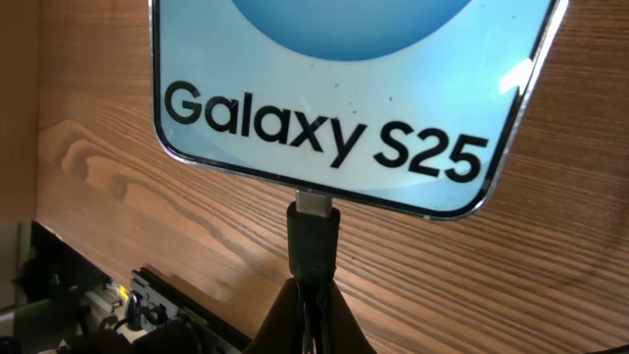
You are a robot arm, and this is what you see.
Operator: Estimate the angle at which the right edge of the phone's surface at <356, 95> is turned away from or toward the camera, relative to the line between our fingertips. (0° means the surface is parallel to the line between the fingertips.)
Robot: toward by 11°
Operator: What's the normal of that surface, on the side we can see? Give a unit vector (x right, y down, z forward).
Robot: [-0.18, 0.27, -0.94]
